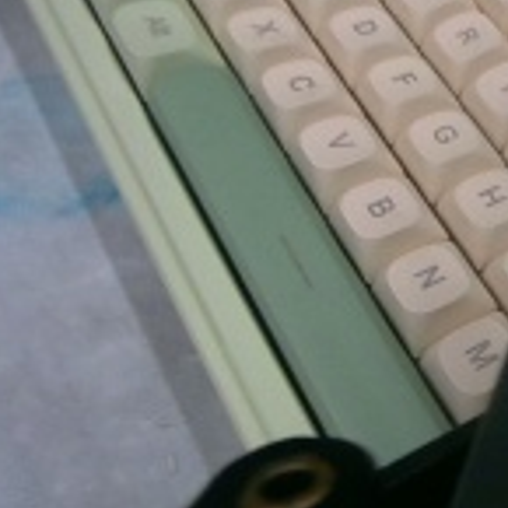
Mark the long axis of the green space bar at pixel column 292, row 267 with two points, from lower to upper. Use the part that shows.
column 402, row 456 and column 174, row 61
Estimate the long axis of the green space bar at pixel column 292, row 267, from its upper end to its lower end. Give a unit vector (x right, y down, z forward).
x=0.36, y=0.73, z=-0.59
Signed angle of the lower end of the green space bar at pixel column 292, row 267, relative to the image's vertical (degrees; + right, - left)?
30
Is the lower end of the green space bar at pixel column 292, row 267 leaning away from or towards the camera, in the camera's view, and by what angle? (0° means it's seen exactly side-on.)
37 degrees towards.
